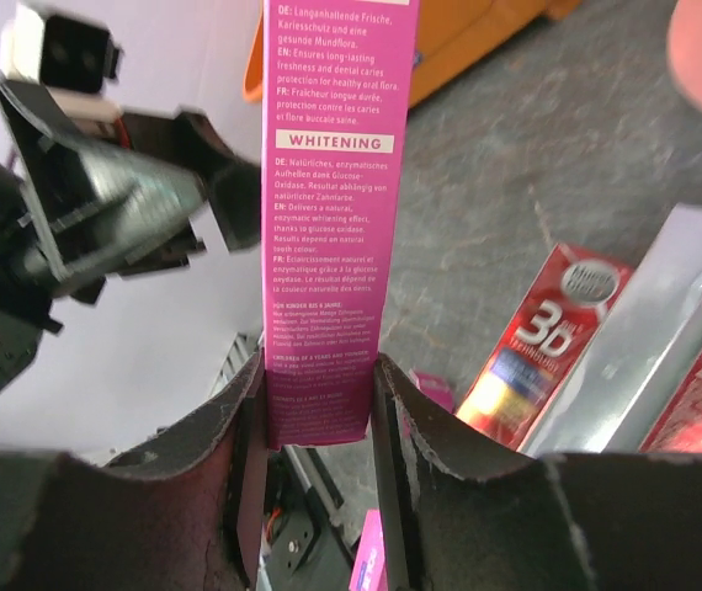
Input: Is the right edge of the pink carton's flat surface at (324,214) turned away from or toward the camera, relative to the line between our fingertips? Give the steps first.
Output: Normal (right, down, forward): (0.23, 0.41, -0.88)
Line between the fingertips: (1.00, -0.01, 0.05)
Result: away
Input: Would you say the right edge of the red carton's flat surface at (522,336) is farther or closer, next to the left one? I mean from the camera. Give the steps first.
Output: Normal (right, down, forward): (-0.79, -0.29, -0.54)
Result: closer
